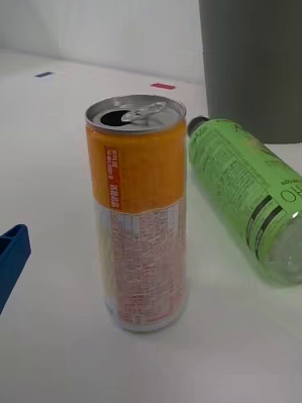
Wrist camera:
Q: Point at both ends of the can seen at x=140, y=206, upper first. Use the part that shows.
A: x=135, y=95 and x=145, y=331
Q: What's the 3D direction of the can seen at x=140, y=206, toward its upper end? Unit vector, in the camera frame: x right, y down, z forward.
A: [-0.03, -0.84, -0.55]
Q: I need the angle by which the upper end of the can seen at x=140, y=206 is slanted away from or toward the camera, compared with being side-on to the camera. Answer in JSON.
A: {"direction": "toward", "degrees": 37}
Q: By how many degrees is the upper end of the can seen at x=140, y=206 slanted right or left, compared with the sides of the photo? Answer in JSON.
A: {"direction": "left", "degrees": 2}
